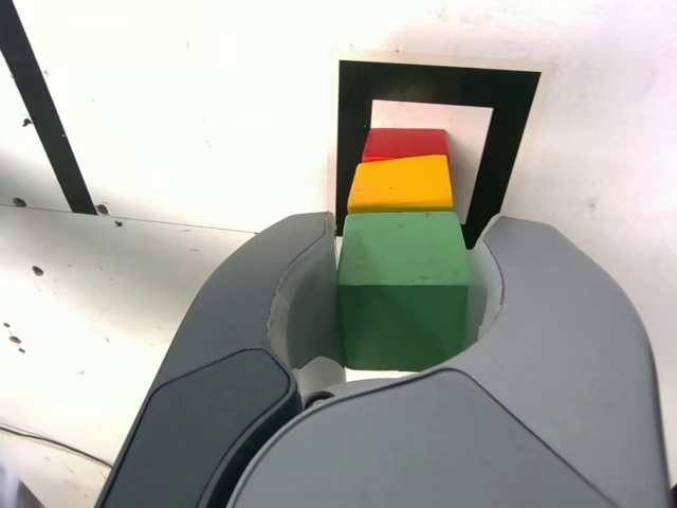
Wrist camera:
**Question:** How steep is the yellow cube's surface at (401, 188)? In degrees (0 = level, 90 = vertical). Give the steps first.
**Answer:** Normal (right, down, forward): (-0.12, -0.78, -0.62)
Up: (-0.14, 0.59, -0.80)
Result: 87°.

